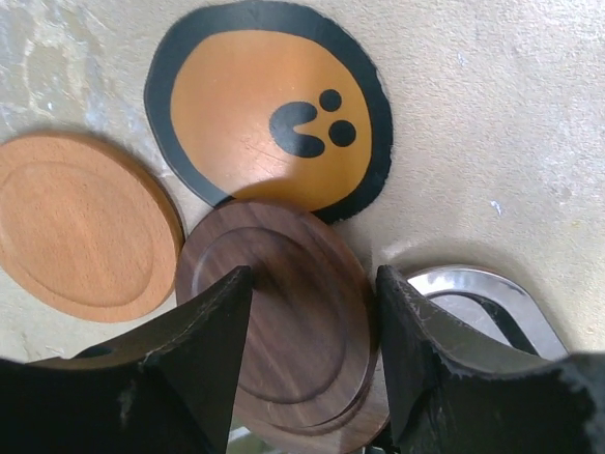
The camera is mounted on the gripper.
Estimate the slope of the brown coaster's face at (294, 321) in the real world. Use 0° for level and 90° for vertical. 17°.
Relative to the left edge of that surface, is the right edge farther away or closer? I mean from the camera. Closer.
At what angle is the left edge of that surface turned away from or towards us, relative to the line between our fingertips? Away from us by 20°.
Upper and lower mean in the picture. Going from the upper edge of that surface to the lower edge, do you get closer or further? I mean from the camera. Further.
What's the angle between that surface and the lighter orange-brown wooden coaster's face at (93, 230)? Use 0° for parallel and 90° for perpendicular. 16°.
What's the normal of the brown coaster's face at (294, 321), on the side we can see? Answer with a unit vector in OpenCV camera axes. [-0.41, 0.26, -0.87]
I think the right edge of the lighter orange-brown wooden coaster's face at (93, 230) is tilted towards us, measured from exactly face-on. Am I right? Yes.
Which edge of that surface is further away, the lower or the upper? The lower edge.
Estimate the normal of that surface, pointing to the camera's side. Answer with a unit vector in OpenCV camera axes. [-0.21, 0.47, -0.86]
